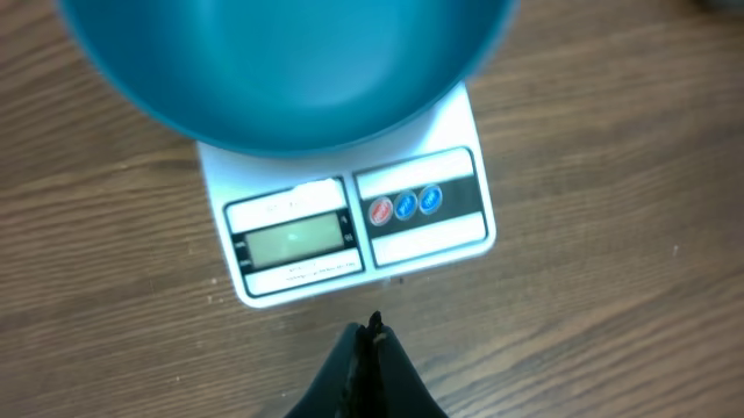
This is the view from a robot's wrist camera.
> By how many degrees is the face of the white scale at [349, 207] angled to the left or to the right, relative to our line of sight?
0°
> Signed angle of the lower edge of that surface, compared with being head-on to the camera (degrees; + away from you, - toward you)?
4
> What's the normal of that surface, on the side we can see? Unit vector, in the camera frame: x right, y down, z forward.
[0.06, 0.08, -1.00]
